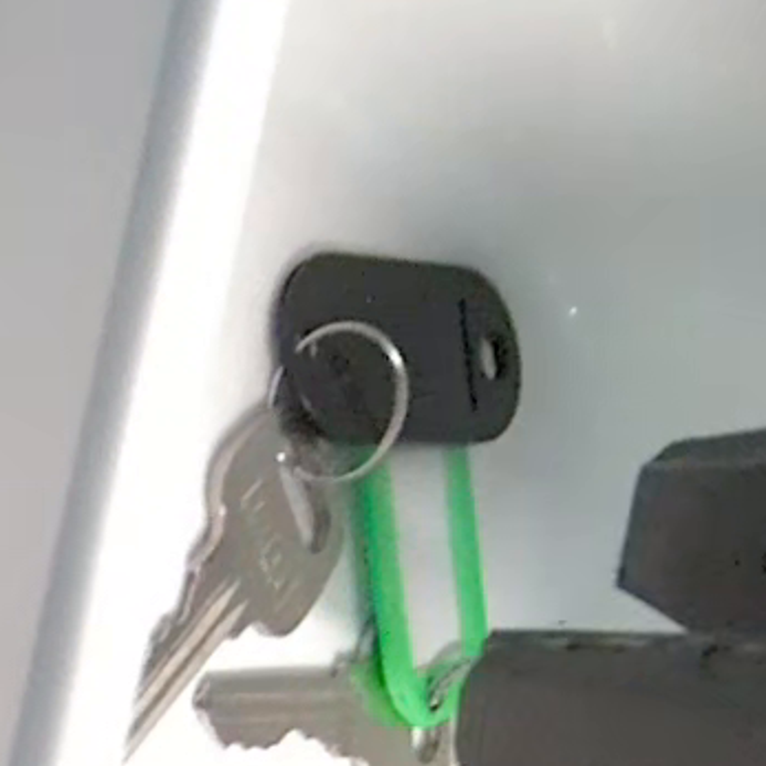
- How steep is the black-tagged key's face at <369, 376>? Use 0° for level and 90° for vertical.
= 14 deg
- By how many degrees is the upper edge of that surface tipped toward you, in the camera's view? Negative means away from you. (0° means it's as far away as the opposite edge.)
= -2
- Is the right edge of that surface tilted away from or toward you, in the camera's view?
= Away
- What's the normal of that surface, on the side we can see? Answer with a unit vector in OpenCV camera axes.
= [0.66, -0.03, -0.75]
